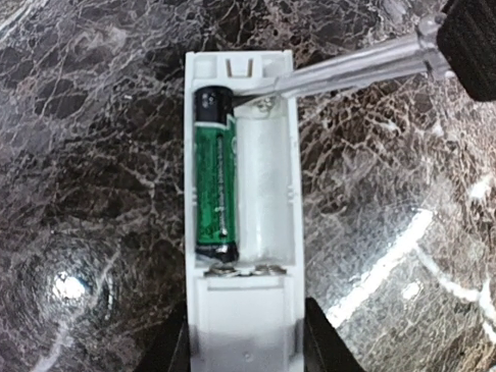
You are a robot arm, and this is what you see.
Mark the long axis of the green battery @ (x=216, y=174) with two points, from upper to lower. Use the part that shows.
(x=214, y=86) and (x=218, y=262)
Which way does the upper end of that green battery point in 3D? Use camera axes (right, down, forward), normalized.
x=-0.04, y=-0.98, z=0.17
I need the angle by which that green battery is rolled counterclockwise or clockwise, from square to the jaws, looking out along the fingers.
2 degrees counterclockwise.
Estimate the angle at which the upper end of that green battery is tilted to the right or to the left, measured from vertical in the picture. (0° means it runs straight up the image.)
1 degree to the left.
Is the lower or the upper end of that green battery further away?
The upper end.
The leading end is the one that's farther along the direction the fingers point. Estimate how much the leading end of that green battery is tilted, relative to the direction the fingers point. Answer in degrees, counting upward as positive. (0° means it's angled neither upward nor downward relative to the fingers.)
47
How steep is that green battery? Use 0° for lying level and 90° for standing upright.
6 degrees.
